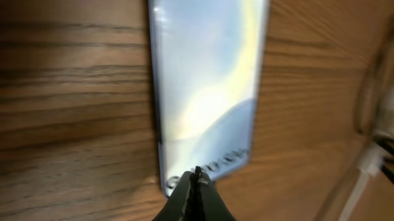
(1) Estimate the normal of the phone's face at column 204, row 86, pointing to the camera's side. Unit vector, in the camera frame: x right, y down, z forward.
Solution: [0.53, 0.31, -0.79]
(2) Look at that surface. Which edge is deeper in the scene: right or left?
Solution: right
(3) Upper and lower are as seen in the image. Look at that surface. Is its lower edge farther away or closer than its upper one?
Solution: farther away
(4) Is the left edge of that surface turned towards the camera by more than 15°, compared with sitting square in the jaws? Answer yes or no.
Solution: yes
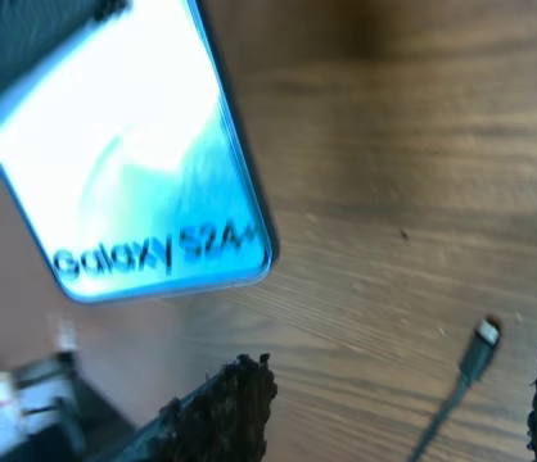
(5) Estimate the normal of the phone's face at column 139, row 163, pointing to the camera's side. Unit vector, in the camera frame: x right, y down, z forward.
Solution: [-0.43, 0.30, -0.85]
